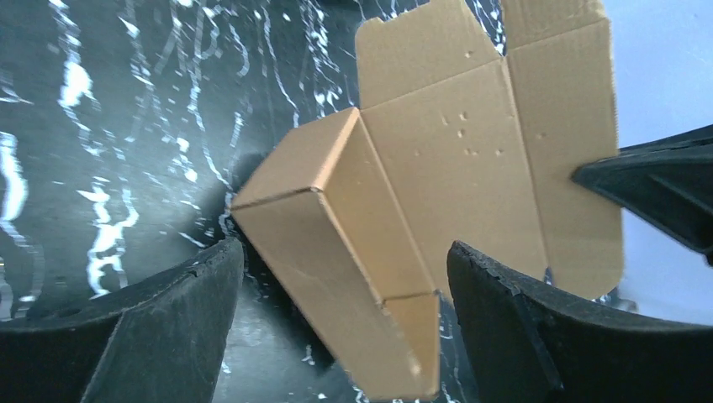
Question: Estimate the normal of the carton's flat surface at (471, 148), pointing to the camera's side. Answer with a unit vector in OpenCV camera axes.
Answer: x=-0.18, y=0.54, z=-0.82

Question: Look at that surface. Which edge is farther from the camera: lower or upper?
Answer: Lower

